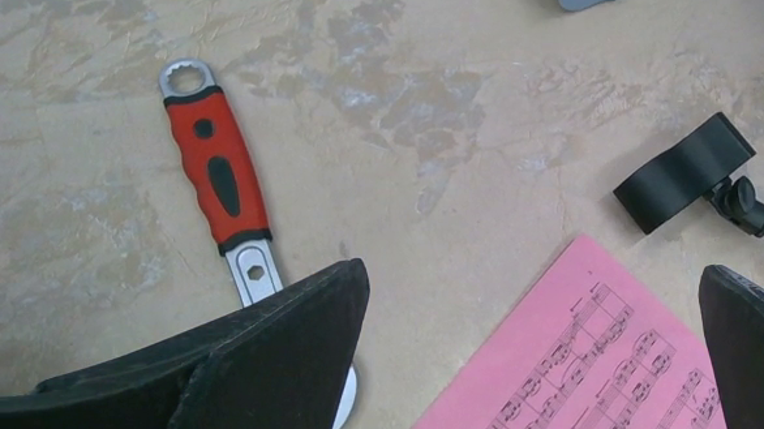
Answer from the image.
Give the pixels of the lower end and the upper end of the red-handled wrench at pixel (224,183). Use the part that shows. (265,299) and (182,59)
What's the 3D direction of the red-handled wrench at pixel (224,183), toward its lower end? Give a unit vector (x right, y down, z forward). x=0.36, y=0.90, z=-0.26
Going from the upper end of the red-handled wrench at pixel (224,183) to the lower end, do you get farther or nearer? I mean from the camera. nearer
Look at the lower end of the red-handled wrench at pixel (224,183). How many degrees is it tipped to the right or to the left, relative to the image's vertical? 19 degrees right
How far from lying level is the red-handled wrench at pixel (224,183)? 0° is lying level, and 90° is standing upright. 2 degrees
